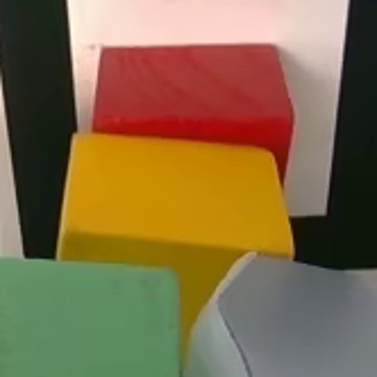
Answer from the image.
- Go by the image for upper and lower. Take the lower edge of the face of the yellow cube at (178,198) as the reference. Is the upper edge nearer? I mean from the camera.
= no
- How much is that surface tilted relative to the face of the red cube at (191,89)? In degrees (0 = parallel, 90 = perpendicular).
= 5 deg
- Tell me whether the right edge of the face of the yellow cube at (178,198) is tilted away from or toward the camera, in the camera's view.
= away from the camera
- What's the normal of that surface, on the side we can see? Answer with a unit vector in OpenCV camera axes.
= (0.15, -0.86, -0.49)
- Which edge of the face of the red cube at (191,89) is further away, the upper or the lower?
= the upper edge
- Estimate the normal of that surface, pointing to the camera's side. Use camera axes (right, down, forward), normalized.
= (0.08, -0.85, -0.53)
